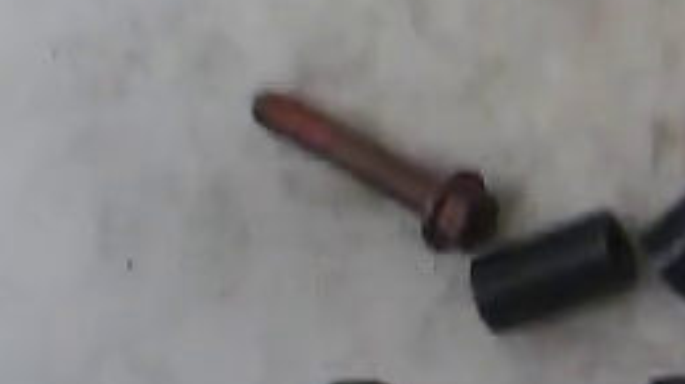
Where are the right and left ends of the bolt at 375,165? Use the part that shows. 493,231 and 255,98
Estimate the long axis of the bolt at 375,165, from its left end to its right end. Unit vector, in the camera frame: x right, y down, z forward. (0.69, 0.41, -0.59)
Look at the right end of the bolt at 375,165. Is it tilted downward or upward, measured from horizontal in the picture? Down
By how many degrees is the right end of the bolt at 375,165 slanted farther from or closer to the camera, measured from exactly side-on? Closer by 36°
